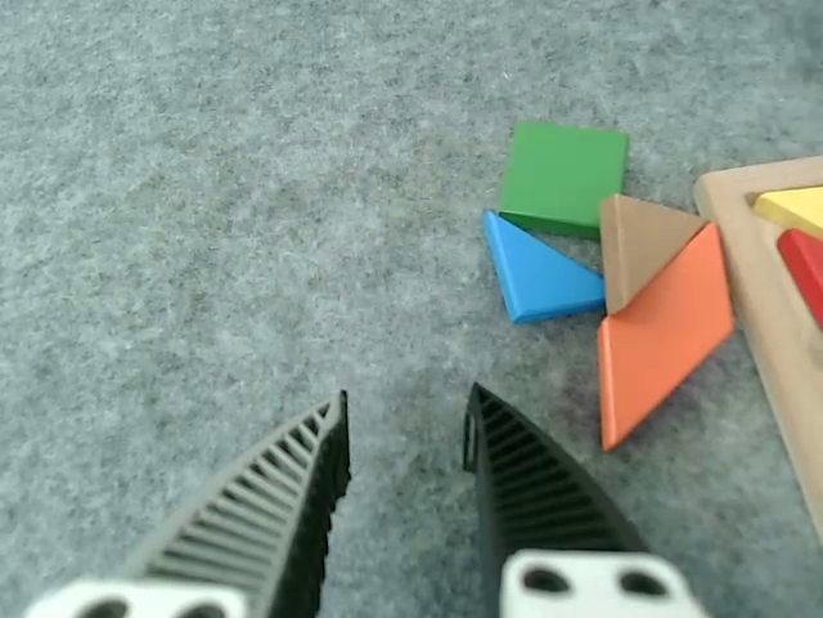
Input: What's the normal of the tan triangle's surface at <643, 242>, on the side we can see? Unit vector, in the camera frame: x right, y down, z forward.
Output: (0.16, -0.34, -0.93)
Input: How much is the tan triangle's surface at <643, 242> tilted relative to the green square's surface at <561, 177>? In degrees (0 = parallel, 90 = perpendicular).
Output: 11°
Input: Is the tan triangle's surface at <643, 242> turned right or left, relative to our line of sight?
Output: Right
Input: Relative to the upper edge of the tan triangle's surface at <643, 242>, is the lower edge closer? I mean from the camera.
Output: Yes
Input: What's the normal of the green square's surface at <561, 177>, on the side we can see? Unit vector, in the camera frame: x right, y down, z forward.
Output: (-0.03, -0.32, -0.95)
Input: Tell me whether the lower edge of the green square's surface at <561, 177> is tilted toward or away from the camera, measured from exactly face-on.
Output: Toward
